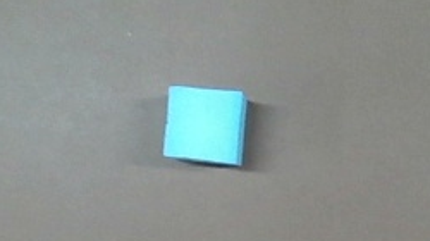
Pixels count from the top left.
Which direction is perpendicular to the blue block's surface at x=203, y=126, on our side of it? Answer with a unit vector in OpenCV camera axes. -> x=-0.08, y=-0.09, z=-0.99
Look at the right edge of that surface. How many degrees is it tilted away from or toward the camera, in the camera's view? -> toward the camera by 6 deg
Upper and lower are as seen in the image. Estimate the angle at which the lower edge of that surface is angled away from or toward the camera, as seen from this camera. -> toward the camera by 5 deg
